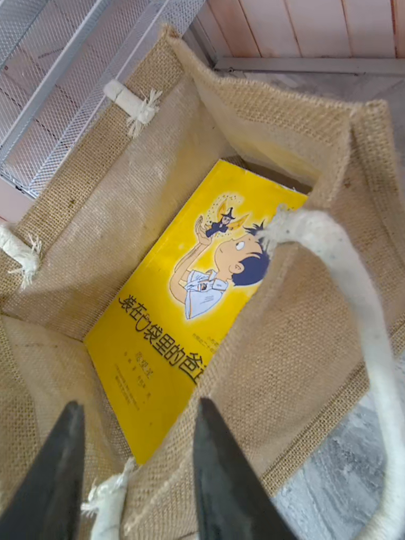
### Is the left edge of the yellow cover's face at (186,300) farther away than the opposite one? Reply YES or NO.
YES

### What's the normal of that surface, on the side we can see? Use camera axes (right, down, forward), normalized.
[-0.51, -0.36, -0.78]

